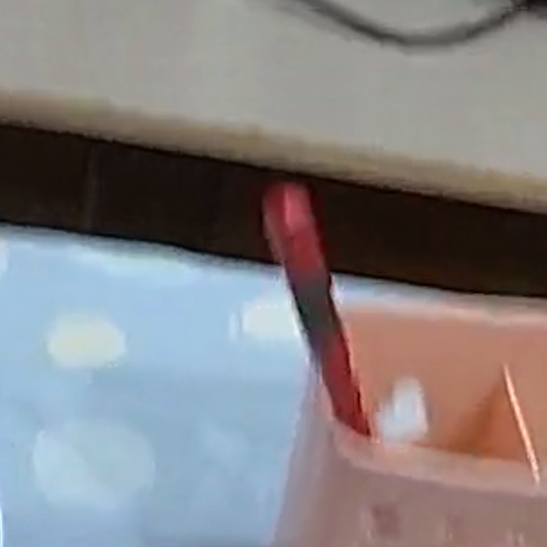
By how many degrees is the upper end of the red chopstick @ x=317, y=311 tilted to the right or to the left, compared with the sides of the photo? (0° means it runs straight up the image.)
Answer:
18 deg left
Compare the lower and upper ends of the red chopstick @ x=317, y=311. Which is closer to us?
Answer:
Upper
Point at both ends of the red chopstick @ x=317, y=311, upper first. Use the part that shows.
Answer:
x=277, y=183 and x=358, y=439
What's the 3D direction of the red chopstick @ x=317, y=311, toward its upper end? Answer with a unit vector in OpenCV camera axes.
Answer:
x=-0.22, y=-0.62, z=-0.75
